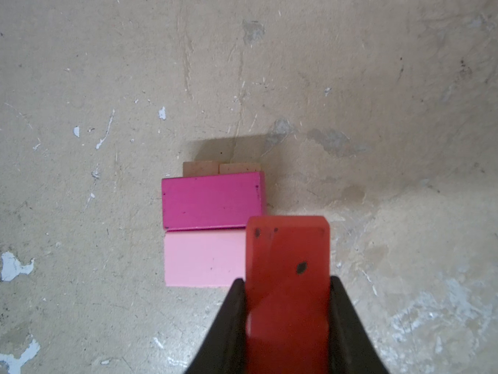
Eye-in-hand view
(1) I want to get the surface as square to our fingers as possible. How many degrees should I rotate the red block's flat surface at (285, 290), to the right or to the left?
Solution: turn it 4° left
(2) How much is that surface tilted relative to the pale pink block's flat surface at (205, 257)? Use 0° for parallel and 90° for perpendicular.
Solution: 13°
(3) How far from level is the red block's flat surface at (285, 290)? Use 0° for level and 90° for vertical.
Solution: 14°
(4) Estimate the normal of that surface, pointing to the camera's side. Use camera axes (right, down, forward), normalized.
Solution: (-0.06, -0.05, -1.00)
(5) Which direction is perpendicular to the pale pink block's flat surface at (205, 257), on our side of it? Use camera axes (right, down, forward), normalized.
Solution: (-0.25, 0.07, -0.97)
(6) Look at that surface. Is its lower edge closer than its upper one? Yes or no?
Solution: no
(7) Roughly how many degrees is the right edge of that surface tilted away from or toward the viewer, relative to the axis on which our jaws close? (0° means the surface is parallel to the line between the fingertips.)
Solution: 7° toward
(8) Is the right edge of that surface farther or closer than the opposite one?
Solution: closer
